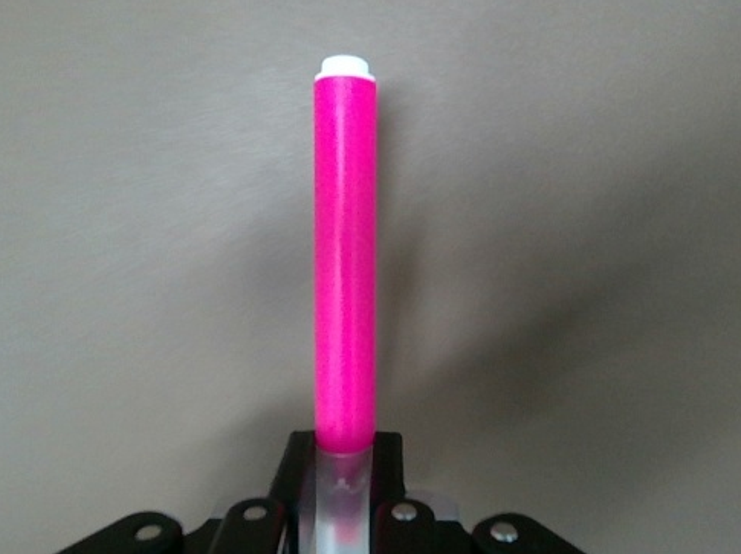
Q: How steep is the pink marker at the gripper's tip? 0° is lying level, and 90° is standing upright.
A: 3 deg
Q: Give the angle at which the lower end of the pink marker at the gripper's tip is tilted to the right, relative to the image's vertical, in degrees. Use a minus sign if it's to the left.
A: 1
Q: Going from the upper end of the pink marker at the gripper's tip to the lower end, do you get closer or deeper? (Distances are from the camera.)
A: Deeper
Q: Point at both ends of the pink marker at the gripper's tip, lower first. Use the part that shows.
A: 346,452 and 343,55
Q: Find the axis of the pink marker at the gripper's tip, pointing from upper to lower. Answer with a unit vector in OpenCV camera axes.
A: [0.00, 0.97, 0.23]
